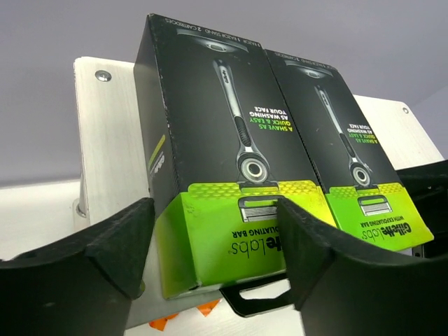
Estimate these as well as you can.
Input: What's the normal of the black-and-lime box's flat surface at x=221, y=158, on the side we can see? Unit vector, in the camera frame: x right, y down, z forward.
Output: (0.42, -0.47, -0.78)
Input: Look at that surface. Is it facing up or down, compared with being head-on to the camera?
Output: Up.
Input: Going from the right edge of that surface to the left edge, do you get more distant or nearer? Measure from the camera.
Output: Nearer.
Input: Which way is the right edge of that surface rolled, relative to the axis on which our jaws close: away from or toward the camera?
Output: Away.
